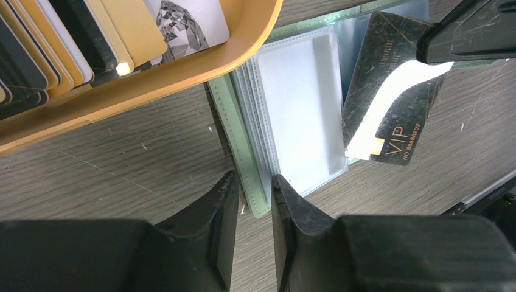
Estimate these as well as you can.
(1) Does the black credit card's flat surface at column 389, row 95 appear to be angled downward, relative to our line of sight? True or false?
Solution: True.
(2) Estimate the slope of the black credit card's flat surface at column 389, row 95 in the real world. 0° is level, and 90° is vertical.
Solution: 32 degrees.
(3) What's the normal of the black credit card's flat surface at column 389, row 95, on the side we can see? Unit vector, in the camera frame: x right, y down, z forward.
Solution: (-0.11, 0.30, -0.95)
